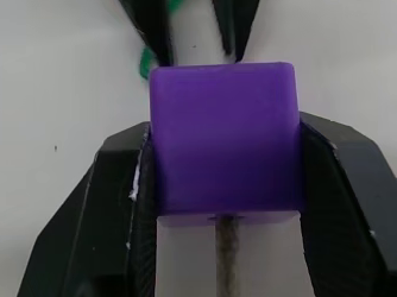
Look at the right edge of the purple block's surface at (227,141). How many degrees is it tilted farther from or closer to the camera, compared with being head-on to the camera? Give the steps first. Normal (right, down, forward): (-0.06, -0.13, -0.99)
Result: 0 deg
